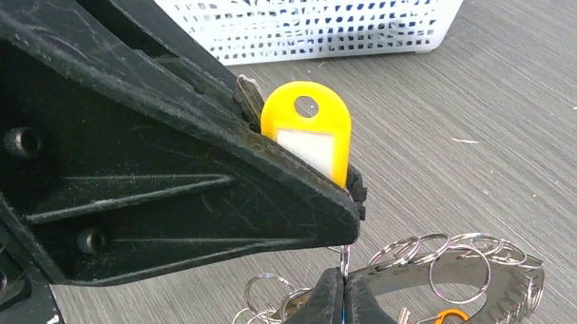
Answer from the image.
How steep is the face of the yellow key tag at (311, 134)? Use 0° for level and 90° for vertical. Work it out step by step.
Normal (right, down, forward): [-0.19, 0.48, -0.86]
Up: [-0.16, -0.64, -0.75]
Result: 68°
